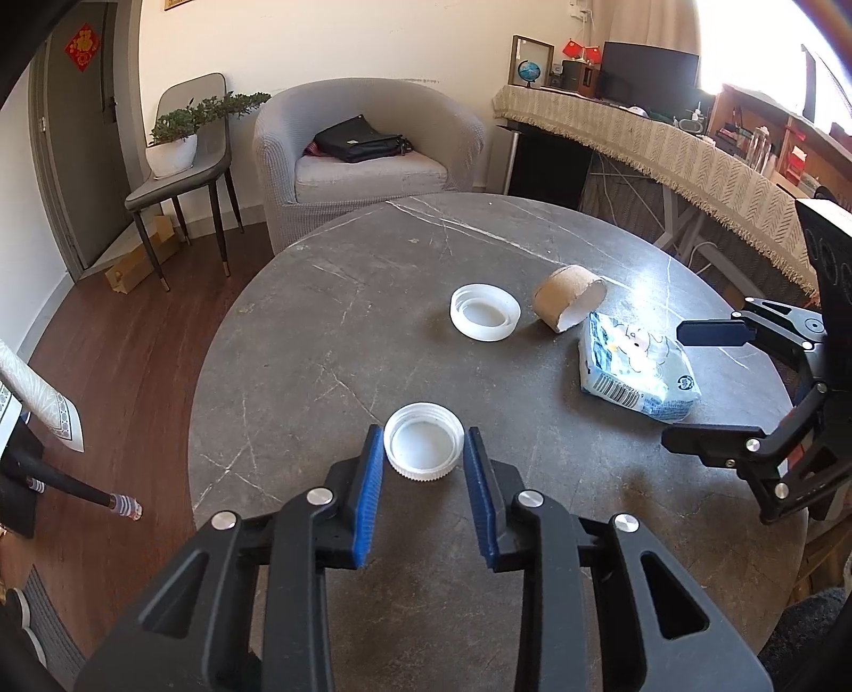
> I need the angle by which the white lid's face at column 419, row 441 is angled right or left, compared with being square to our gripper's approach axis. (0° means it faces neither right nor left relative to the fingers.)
Right by 4 degrees
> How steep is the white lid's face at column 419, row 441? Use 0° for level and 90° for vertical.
19 degrees
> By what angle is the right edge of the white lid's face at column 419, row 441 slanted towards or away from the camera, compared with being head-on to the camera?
Away by 3 degrees
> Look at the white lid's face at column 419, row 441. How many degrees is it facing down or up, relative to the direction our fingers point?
Up by 39 degrees
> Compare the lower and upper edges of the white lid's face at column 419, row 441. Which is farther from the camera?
Upper
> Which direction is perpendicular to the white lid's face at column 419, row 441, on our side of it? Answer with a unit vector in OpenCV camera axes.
x=0.07, y=-0.42, z=-0.91
